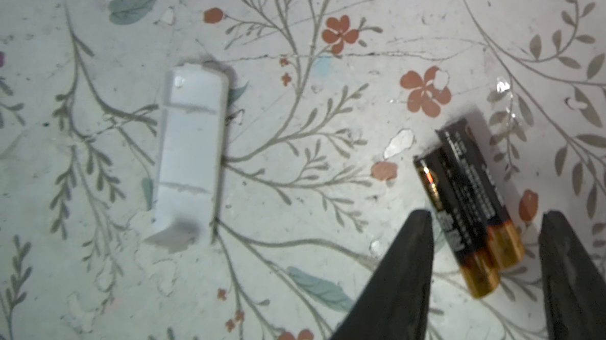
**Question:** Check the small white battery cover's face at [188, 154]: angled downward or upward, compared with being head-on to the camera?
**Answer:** downward

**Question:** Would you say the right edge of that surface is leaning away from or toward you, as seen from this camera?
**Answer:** toward me

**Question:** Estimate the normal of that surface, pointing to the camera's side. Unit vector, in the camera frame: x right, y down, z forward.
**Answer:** x=-0.55, y=0.32, z=-0.77

